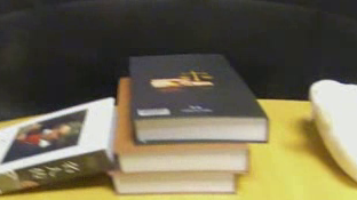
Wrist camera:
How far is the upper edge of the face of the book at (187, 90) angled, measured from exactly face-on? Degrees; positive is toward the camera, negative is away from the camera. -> -68
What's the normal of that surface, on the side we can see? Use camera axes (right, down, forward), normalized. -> x=-0.08, y=-0.91, z=-0.40
